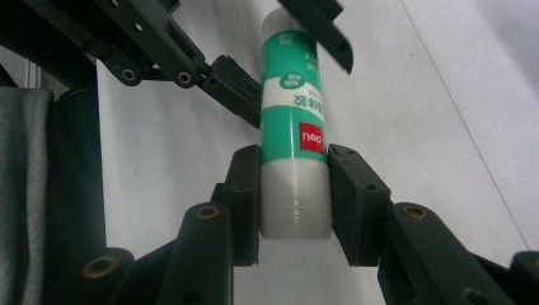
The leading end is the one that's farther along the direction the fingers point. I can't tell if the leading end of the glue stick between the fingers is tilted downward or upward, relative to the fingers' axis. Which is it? up
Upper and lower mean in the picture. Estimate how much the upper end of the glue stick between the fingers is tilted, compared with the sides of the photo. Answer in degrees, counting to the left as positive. 2
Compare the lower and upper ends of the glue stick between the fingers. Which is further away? upper
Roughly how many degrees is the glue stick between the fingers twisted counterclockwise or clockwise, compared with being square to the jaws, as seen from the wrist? 0 degrees
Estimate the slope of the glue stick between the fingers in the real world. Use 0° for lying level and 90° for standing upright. 2 degrees
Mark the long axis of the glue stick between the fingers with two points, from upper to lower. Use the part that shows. (290,8) and (297,239)
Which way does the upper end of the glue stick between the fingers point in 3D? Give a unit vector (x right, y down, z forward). [0.00, -0.96, 0.29]
